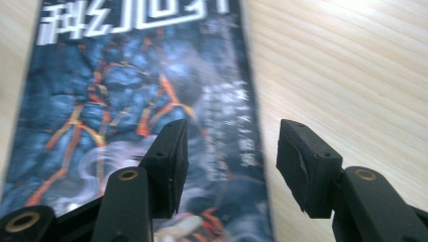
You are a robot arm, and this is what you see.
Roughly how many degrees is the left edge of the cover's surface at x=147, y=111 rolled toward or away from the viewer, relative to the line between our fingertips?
away by 7 degrees
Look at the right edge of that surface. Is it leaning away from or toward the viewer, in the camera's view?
toward
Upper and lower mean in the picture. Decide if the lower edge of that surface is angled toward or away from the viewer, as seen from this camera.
toward
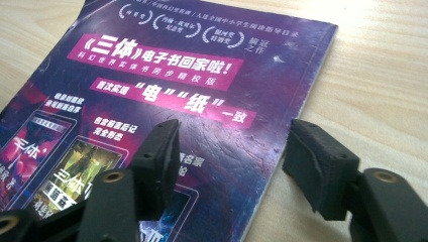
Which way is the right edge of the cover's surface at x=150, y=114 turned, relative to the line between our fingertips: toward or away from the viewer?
toward
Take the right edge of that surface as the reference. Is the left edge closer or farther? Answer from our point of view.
farther
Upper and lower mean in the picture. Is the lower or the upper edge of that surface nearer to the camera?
lower
